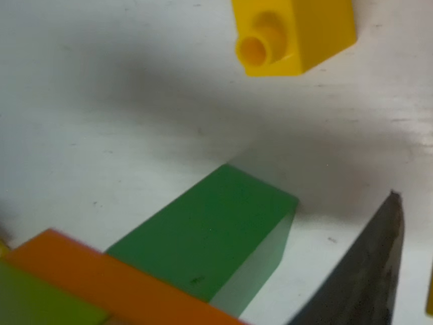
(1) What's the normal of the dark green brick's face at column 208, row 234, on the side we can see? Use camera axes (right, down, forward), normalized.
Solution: [-0.04, -0.68, -0.73]
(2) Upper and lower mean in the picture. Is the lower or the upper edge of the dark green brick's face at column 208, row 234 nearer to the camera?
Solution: The lower edge
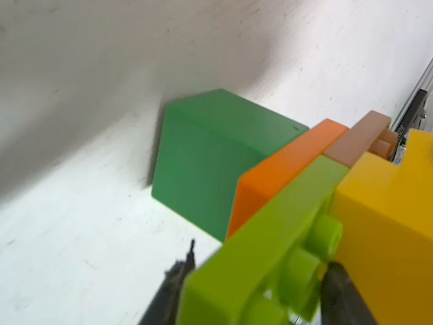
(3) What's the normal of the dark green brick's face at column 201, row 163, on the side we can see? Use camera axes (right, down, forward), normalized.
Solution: [-0.37, 0.37, -0.85]
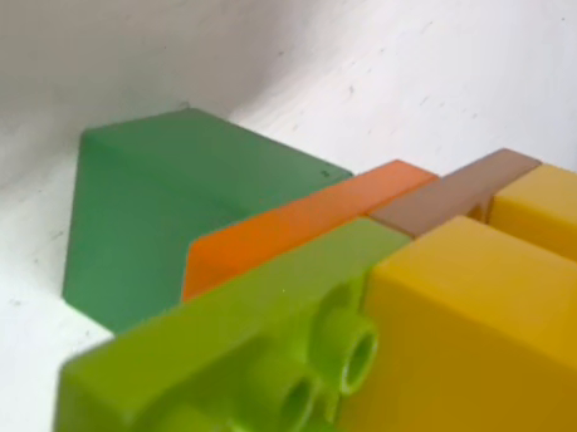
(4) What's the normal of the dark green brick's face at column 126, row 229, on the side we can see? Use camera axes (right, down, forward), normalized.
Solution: [-0.41, 0.27, -0.87]
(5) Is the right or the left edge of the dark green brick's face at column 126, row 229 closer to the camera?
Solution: The right edge
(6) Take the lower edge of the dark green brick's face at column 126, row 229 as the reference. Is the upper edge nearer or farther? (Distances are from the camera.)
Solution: Nearer
